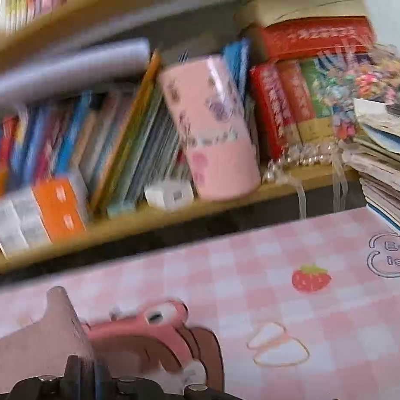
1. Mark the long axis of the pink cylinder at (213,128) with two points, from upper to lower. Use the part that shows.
(188,61) and (232,198)
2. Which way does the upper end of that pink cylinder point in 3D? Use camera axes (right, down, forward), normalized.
(-0.24, -0.89, -0.38)
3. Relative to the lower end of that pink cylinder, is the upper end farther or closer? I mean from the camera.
closer
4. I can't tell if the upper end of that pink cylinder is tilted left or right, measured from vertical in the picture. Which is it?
left
